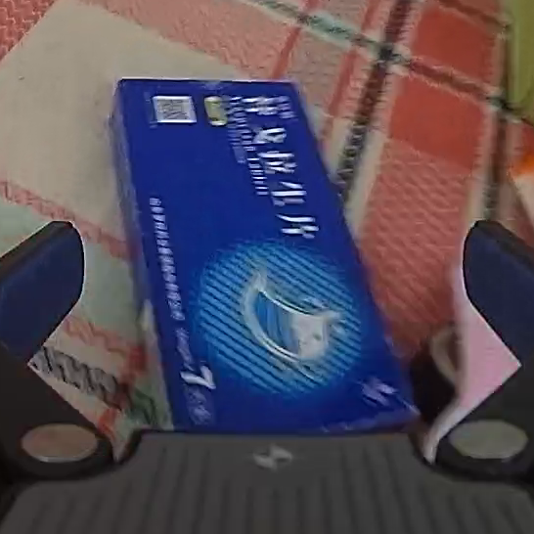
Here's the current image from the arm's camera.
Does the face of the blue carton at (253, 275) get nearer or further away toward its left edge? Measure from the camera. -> nearer
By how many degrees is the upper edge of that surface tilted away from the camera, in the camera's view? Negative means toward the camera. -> 31
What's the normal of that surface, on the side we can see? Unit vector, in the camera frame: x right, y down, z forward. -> (0.23, -0.51, -0.83)
